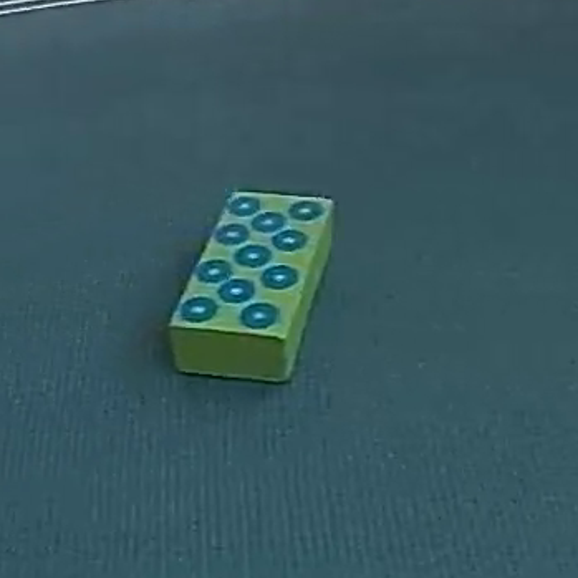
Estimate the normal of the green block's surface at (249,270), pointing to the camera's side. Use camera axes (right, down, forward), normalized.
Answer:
x=-0.03, y=-0.78, z=-0.62
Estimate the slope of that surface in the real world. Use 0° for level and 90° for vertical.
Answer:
1°
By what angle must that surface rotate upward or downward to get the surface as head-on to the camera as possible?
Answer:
turn it down by 53°
